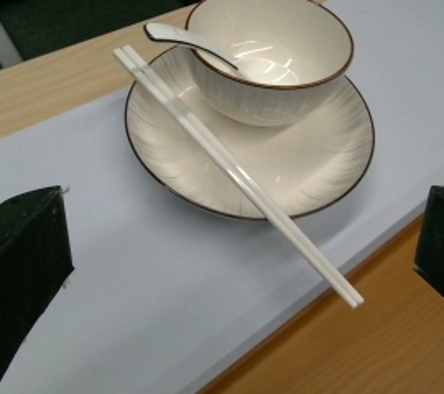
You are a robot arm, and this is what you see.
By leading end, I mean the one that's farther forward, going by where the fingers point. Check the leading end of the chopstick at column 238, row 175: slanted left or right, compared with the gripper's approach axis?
Left

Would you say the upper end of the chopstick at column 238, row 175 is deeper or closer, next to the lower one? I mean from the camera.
Deeper

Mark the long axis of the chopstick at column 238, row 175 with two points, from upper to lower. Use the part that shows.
column 118, row 45 and column 358, row 304

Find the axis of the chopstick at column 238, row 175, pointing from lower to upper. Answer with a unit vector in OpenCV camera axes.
(-0.61, -0.71, 0.35)

